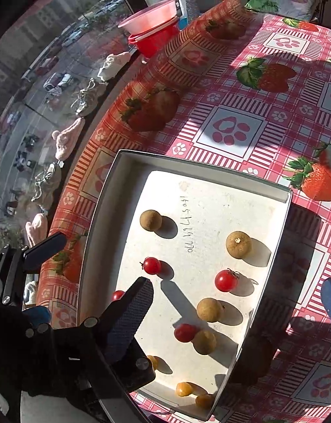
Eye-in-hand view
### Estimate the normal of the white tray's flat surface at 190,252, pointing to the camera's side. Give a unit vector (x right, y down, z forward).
x=-0.43, y=-0.18, z=-0.88

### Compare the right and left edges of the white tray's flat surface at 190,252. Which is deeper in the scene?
The left edge.

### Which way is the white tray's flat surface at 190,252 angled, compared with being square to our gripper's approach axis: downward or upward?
Upward.

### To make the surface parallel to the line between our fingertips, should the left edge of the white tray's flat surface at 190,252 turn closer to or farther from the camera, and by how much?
Turn it closer to the camera by 6°.

